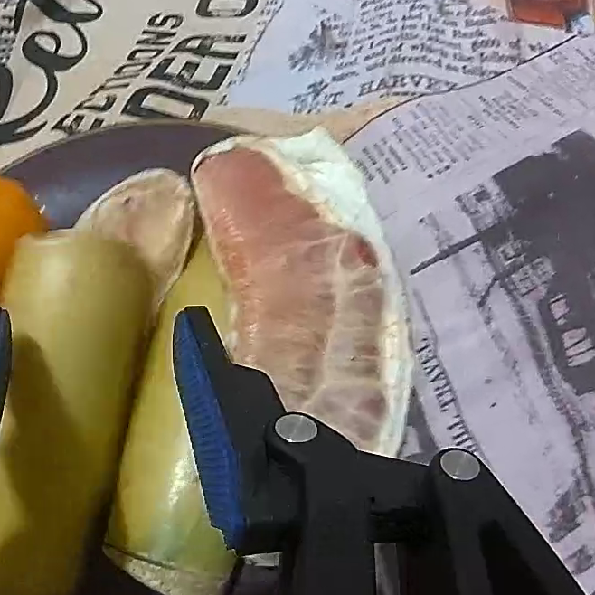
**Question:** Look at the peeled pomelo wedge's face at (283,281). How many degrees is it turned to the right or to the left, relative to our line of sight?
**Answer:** right by 10 deg

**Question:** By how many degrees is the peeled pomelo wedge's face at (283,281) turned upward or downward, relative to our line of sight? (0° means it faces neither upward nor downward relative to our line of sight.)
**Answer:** up by 23 deg

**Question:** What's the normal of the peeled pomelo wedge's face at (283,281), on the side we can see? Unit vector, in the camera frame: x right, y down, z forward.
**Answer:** [0.18, -0.36, -0.91]

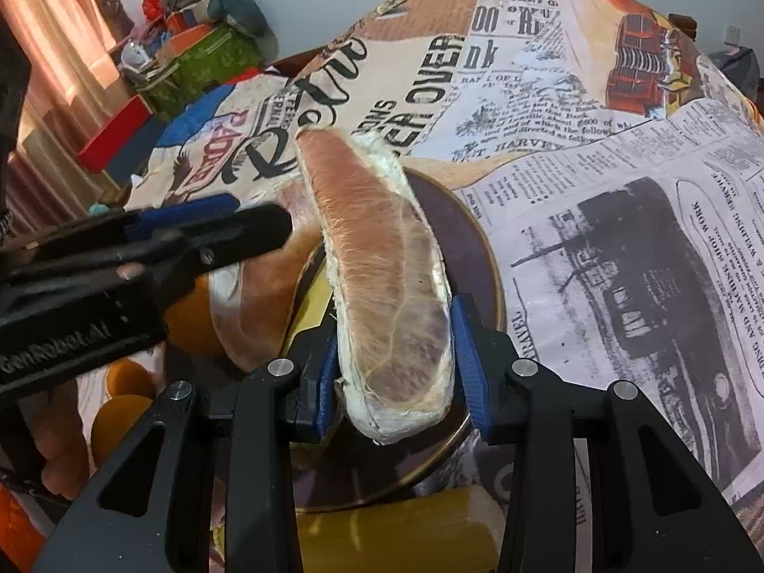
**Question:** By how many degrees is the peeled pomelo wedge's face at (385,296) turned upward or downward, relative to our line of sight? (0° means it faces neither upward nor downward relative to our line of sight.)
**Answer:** up by 24 deg

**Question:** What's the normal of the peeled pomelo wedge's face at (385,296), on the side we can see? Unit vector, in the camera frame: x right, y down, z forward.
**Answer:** [0.23, -0.43, -0.87]

